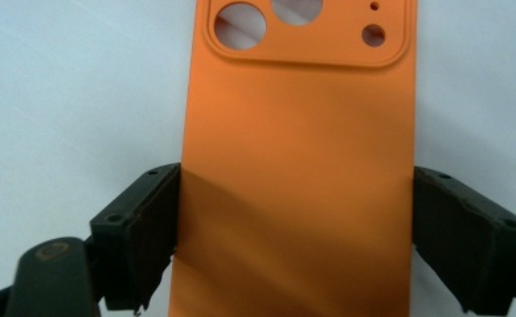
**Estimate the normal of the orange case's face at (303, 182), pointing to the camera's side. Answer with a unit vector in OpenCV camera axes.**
x=-0.04, y=-0.05, z=-1.00

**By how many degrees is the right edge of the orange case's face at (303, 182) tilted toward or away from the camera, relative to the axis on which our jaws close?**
1° toward the camera.

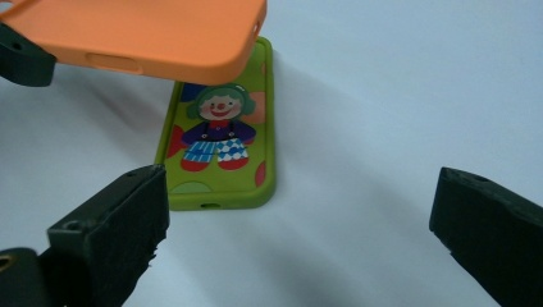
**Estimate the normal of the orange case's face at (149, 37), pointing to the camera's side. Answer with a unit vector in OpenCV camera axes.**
x=0.01, y=-0.58, z=-0.82

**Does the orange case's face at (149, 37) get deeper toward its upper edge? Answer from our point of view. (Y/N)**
Y

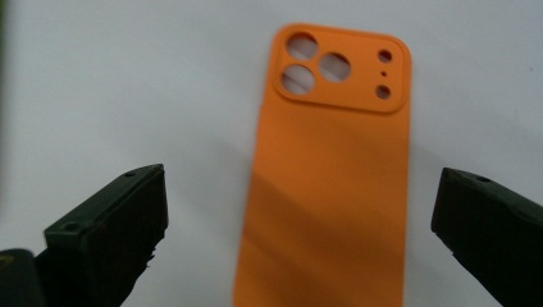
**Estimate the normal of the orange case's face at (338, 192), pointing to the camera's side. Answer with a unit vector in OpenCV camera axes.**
x=0.01, y=-0.17, z=-0.98

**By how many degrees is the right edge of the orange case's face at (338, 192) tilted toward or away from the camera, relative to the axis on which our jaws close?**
0°.

